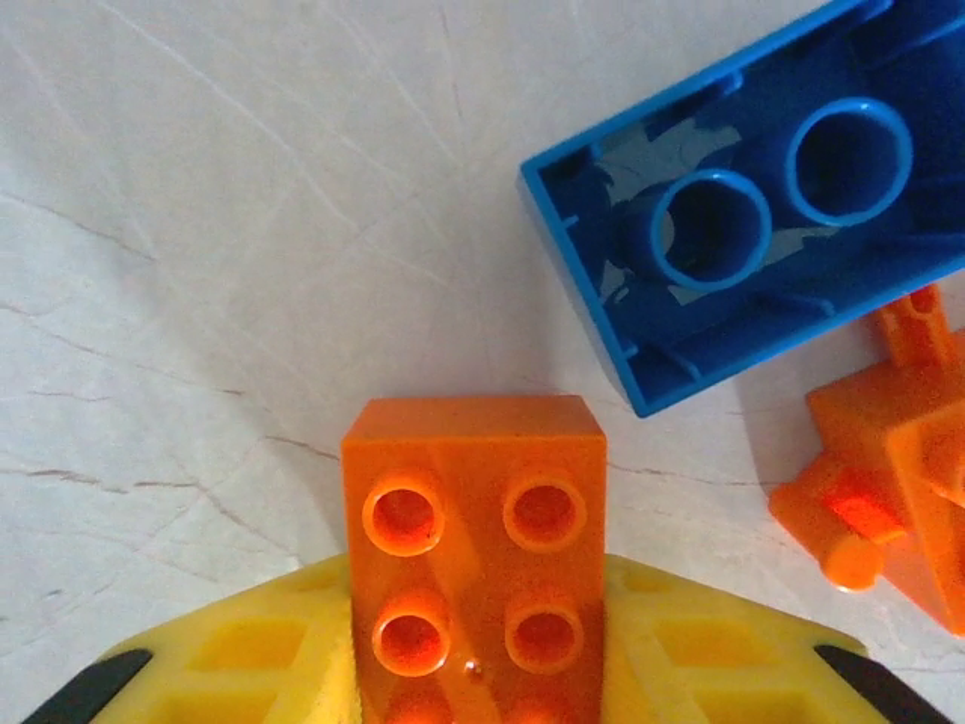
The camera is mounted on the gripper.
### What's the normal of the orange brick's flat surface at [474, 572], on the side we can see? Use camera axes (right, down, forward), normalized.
x=-0.02, y=0.13, z=-0.99

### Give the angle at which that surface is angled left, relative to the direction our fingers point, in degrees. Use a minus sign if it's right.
2

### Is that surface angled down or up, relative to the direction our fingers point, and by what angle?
Up by 18 degrees.

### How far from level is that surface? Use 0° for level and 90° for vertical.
4 degrees.

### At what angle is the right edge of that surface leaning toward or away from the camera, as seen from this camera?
Toward by 2 degrees.

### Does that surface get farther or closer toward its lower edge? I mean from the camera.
Farther.

